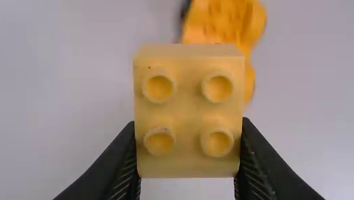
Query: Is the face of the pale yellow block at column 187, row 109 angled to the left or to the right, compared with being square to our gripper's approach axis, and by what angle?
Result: Right by 1°.
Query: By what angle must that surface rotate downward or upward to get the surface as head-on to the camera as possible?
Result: Turn it up by 22°.
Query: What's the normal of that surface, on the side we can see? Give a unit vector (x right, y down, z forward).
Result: (-0.02, 0.34, -0.94)
